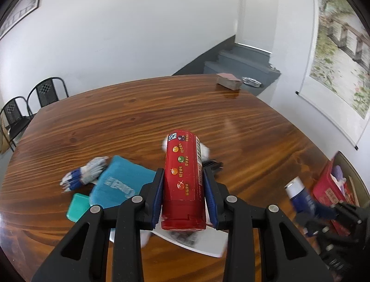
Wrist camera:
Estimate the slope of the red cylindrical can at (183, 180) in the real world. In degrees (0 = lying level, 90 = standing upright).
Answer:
12 deg.
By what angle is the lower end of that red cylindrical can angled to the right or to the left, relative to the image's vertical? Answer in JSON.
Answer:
{"direction": "left", "degrees": 1}
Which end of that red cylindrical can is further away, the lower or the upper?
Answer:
Upper.
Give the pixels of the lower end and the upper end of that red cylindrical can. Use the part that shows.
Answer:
(182, 231) and (184, 130)
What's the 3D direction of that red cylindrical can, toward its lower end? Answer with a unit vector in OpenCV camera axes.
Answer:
x=0.00, y=0.81, z=-0.59
